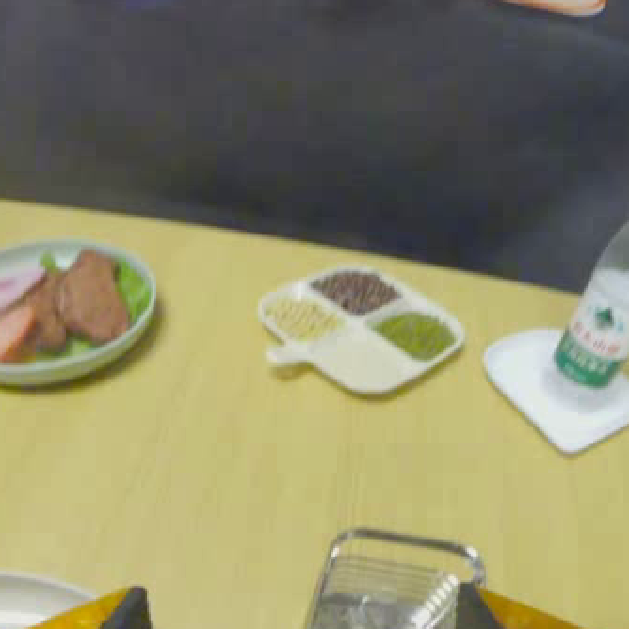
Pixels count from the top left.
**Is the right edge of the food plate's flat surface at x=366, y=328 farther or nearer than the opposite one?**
Farther.

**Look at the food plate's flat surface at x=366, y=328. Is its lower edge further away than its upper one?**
No.

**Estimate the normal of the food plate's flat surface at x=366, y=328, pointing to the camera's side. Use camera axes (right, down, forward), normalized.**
[0.10, -0.77, -0.62]

